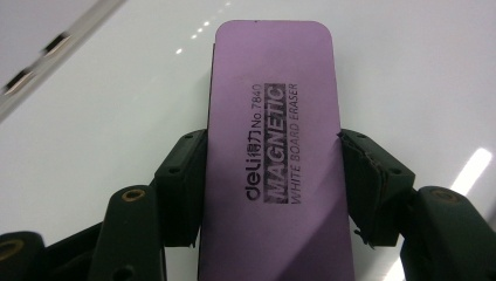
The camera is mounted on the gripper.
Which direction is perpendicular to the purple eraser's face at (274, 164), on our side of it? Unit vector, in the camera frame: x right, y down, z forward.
[0.00, -0.30, -0.95]
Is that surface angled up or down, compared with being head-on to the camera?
up
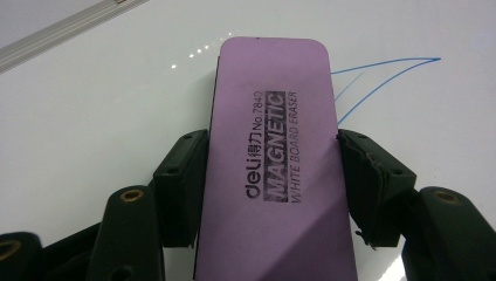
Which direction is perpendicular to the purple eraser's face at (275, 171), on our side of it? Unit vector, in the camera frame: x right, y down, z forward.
[0.01, -0.41, -0.91]
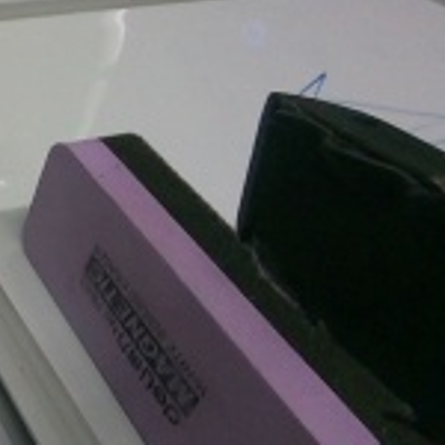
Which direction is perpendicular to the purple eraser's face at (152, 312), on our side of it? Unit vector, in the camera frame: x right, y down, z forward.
[-0.70, 0.16, -0.69]
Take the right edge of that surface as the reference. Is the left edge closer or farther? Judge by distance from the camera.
farther
